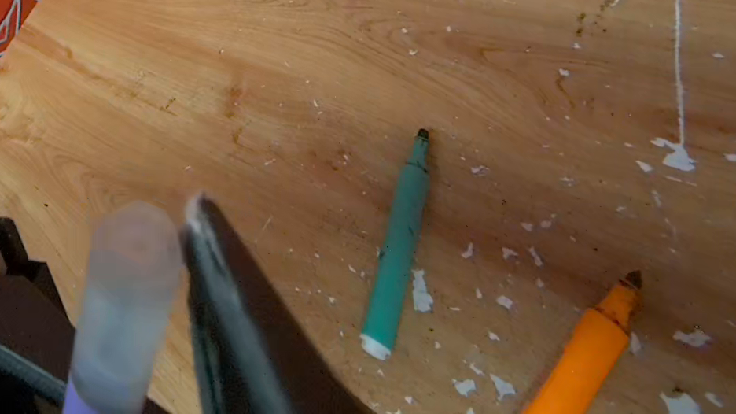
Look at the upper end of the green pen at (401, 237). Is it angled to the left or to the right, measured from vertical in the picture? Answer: Right.
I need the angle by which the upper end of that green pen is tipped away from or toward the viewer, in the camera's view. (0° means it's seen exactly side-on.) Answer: 13° away.
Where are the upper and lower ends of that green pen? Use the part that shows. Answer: (426, 129) and (374, 357)
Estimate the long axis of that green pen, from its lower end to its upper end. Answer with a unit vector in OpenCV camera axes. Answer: x=0.33, y=-0.91, z=0.24
